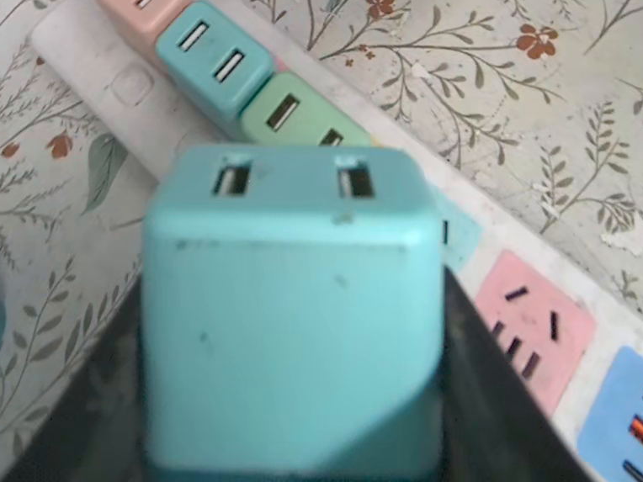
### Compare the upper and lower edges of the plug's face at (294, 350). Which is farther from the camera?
lower

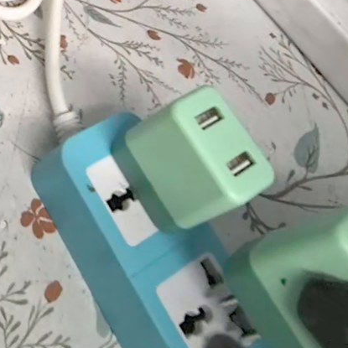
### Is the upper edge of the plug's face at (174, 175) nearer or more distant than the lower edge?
nearer

